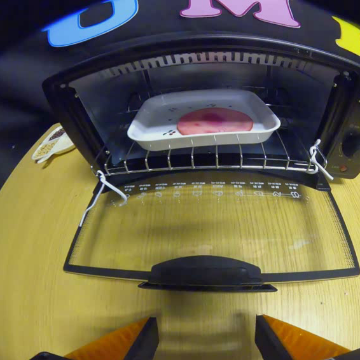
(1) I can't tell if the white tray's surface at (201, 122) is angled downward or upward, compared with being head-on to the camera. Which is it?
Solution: upward
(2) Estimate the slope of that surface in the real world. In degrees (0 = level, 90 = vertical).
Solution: 1°
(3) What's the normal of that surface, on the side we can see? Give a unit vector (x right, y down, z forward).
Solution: [-0.16, -0.64, -0.75]
